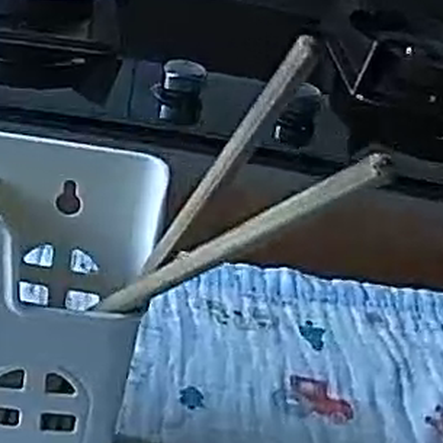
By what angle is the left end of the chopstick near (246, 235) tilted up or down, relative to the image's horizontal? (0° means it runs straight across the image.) down by 28°
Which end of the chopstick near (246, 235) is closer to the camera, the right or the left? right
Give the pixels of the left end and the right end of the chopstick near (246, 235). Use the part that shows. (98, 311) and (392, 157)
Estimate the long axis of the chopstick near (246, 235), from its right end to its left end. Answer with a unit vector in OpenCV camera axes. (-0.65, 0.36, 0.67)
